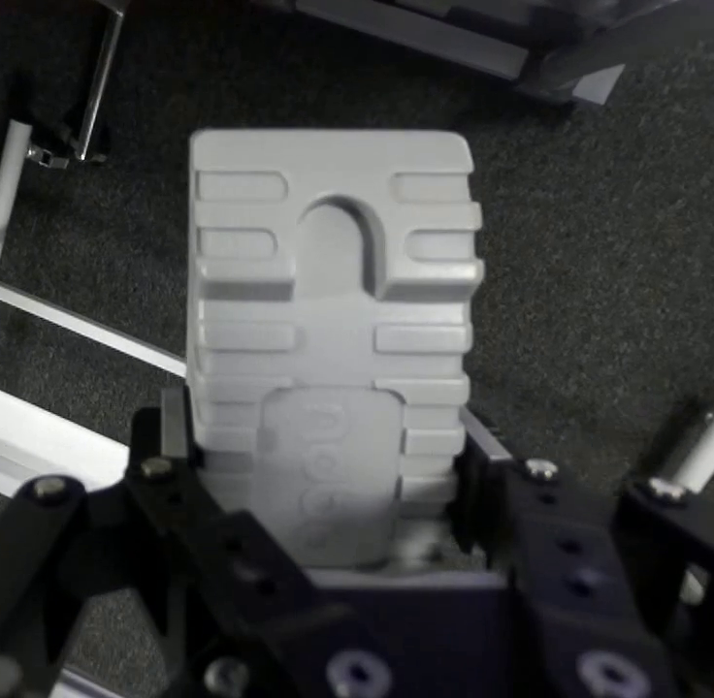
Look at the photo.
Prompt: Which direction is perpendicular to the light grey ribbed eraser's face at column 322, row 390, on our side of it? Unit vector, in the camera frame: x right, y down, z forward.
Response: [0.29, 0.20, -0.93]

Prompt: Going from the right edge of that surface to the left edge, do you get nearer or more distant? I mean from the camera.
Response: nearer

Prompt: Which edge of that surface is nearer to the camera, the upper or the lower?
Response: upper

